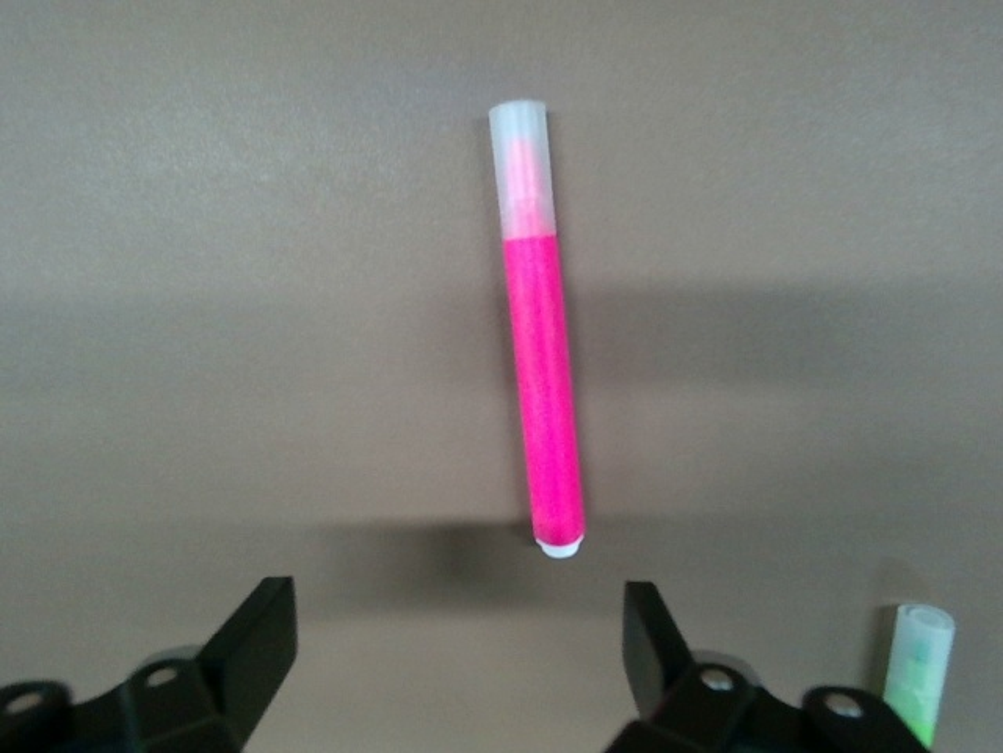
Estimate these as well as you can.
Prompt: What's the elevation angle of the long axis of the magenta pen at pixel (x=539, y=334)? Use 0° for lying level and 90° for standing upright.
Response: 2°

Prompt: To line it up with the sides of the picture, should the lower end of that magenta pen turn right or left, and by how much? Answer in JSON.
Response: {"turn": "left", "degrees": 6}

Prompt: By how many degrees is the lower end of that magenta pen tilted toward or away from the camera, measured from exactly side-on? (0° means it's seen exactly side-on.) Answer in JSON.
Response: {"direction": "away", "degrees": 7}

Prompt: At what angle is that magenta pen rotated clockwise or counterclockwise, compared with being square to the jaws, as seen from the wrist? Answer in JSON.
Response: {"direction": "counterclockwise", "degrees": 6}

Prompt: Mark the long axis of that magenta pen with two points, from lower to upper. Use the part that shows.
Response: (x=562, y=557) and (x=514, y=100)

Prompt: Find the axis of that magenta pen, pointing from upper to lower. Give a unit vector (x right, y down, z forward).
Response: [0.11, 0.98, 0.17]

